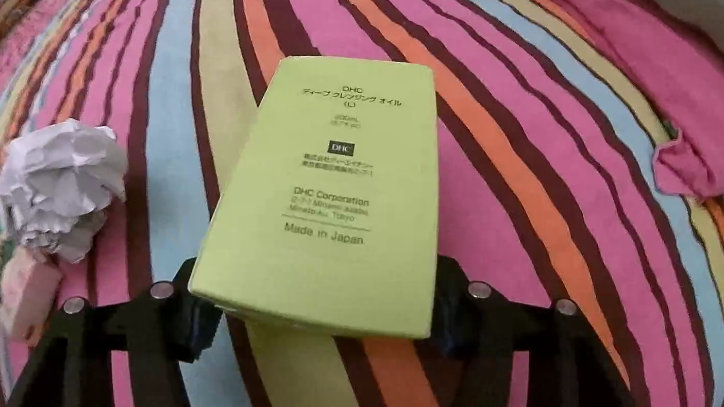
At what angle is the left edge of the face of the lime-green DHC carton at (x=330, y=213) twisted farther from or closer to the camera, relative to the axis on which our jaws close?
2 deg farther
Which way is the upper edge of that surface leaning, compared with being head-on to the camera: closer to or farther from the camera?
Farther
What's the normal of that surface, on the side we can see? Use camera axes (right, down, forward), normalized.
x=0.07, y=-0.40, z=-0.91
